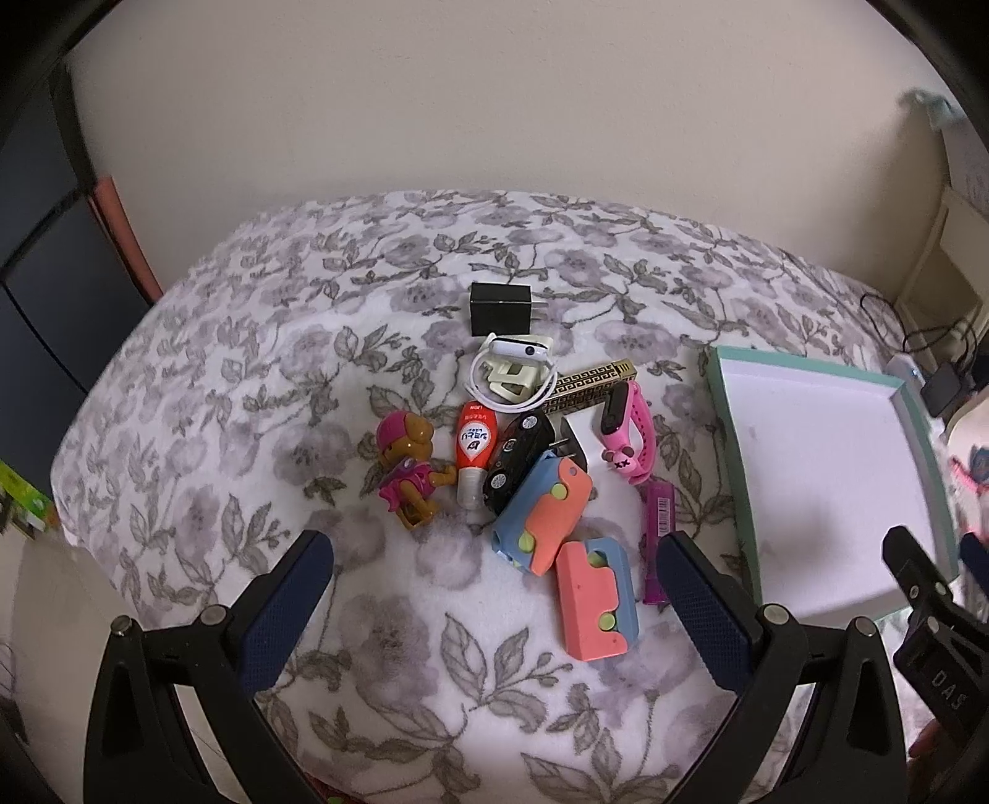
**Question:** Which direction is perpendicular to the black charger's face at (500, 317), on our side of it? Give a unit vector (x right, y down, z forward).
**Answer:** (0.02, 0.76, -0.65)

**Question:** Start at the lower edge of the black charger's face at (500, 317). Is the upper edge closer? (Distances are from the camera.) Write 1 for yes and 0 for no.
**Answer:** 1

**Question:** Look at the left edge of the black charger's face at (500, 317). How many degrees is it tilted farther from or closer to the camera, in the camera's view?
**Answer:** Closer by 2°

